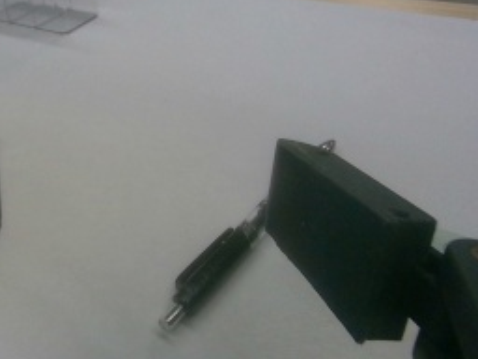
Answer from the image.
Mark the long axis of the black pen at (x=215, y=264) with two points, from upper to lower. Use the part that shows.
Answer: (x=271, y=205) and (x=159, y=323)
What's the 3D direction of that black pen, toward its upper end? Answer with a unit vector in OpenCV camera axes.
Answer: [0.54, -0.53, 0.65]
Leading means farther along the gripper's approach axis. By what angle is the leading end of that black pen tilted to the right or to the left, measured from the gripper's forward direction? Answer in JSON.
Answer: {"direction": "right", "degrees": 51}
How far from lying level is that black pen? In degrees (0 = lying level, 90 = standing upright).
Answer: 0°
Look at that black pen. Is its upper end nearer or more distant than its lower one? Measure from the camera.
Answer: More distant
